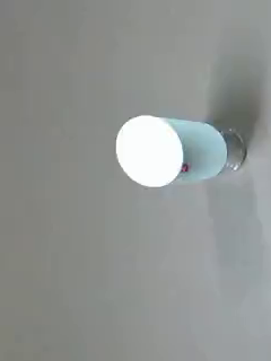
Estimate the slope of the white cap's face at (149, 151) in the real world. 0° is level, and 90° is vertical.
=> 2°
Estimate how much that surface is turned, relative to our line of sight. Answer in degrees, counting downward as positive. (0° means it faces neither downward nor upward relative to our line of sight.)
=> 1
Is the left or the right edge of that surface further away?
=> the left edge
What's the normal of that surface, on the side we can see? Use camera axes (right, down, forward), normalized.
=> x=-0.52, y=0.08, z=-0.85
